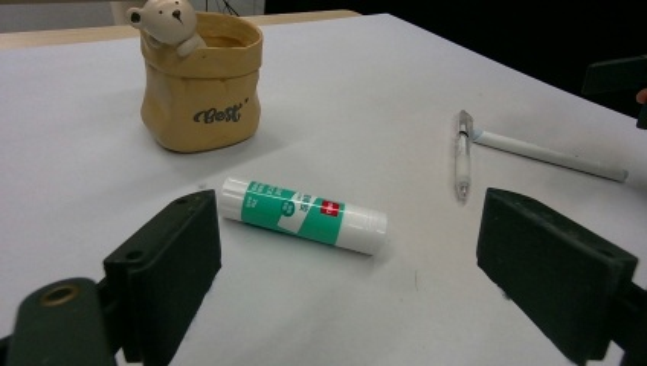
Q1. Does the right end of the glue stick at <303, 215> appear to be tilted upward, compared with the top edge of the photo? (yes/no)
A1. No

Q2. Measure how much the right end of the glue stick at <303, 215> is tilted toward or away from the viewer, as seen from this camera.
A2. 4° toward the viewer

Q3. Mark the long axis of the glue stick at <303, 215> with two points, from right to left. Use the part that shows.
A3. <386, 235> and <219, 195>

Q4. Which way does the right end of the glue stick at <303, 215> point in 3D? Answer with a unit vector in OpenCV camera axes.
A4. (0.97, 0.23, -0.03)

